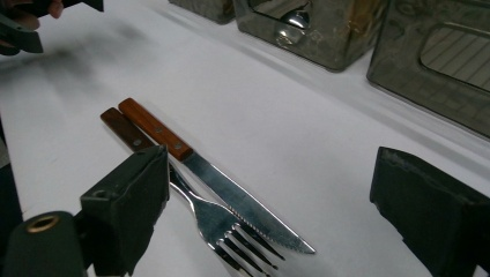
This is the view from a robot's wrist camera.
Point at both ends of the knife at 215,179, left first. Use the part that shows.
122,101 and 310,258
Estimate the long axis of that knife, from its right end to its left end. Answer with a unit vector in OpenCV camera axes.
[-0.74, -0.50, 0.45]
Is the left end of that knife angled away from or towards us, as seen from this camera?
Away from us.
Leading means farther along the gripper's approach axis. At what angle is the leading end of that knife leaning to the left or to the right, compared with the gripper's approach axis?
To the left by 52 degrees.
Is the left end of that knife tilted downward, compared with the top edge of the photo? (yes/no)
No.
